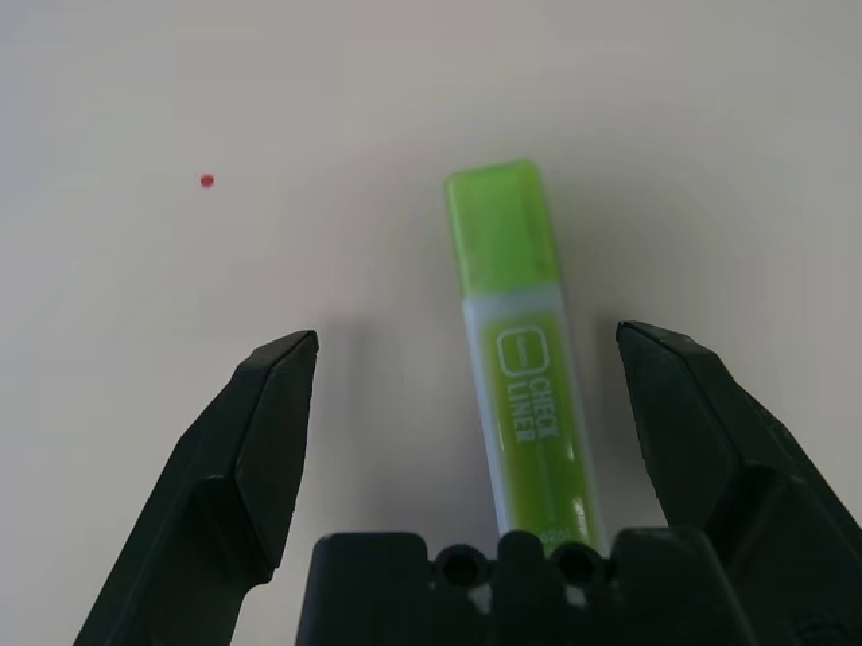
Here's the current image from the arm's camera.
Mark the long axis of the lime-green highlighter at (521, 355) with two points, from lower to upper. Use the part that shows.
(550, 555) and (492, 166)
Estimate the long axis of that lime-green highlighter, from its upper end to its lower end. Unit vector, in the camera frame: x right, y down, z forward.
[0.13, 0.98, -0.12]
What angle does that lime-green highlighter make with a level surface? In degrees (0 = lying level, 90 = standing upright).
2 degrees
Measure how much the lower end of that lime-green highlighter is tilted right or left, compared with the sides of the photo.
right by 8 degrees
